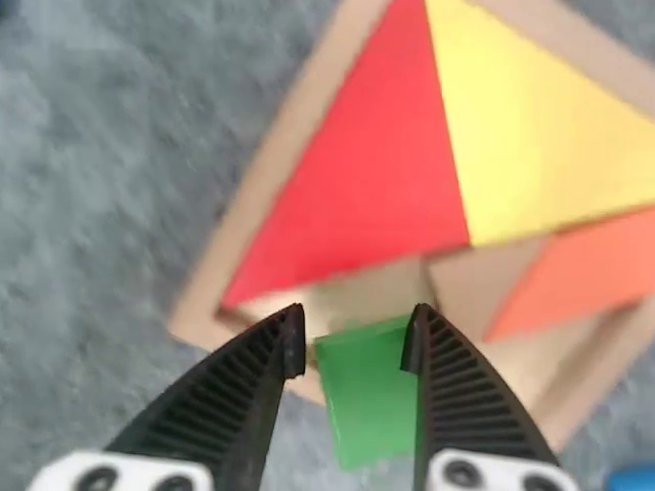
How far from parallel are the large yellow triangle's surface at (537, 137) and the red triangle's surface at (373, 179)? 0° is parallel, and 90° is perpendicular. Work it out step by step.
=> Normal (right, down, forward): (0.03, 0.22, -0.97)
Other normal: (-0.01, 0.26, -0.97)
Result: 3°
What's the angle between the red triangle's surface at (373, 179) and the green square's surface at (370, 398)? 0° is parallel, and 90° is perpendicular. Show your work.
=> Normal (right, down, forward): (-0.01, 0.26, -0.97)
Other normal: (0.06, 0.25, -0.97)
Result: 4°
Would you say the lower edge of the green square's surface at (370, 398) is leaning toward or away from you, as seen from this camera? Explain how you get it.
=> Normal (right, down, forward): (0.06, 0.25, -0.97)
Result: away from me
